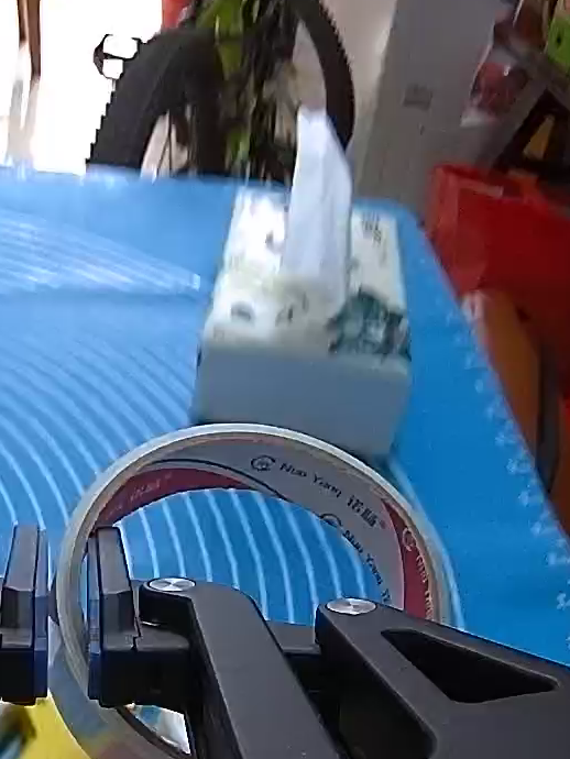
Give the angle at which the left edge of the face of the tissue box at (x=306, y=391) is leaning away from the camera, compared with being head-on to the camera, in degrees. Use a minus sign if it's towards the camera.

3

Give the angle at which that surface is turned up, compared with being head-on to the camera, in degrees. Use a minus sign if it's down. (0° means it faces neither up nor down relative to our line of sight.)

-36

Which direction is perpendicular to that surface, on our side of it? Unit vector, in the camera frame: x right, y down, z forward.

x=-0.07, y=0.58, z=-0.81

